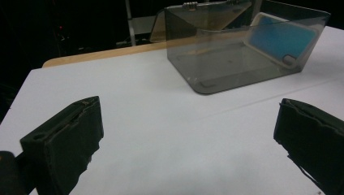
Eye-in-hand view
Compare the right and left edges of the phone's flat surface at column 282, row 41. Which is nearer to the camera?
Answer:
left
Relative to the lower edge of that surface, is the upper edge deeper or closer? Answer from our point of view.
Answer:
closer
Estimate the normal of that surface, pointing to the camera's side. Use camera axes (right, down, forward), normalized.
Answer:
[0.35, 0.58, -0.74]
